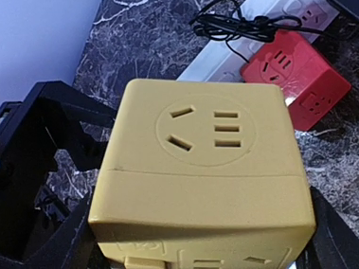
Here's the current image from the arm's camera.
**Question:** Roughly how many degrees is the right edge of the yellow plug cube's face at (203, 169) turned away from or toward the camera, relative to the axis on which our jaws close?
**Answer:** away by 5 degrees

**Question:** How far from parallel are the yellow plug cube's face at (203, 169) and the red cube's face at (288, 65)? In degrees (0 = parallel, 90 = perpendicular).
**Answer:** 53 degrees

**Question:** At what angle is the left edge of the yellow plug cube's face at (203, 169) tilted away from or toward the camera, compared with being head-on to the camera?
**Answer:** toward by 5 degrees

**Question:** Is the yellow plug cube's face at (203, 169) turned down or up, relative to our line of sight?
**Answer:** up

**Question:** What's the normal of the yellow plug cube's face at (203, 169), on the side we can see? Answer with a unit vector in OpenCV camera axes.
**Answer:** (0.02, -0.67, -0.74)

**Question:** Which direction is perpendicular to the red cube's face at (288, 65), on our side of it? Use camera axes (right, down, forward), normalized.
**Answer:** (-0.71, -0.15, -0.69)

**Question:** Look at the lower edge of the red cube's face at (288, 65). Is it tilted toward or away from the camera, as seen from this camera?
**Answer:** toward

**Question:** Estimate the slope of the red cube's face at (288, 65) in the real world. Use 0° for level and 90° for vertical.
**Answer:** 1 degree

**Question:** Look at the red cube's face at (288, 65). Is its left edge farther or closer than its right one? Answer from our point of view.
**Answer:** farther

